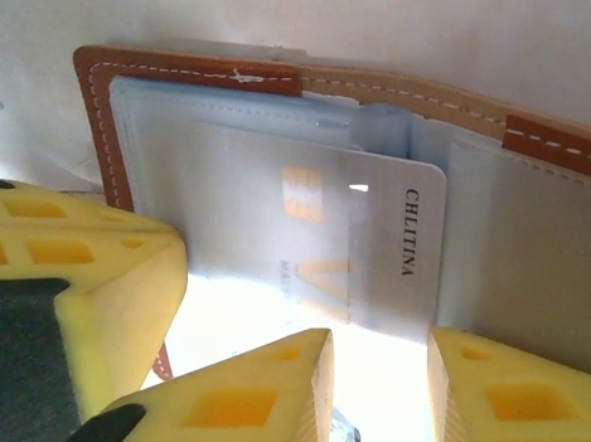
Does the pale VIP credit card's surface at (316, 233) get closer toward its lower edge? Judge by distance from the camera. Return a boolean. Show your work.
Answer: Normal (right, down, forward): x=-0.53, y=0.43, z=-0.73
Result: False
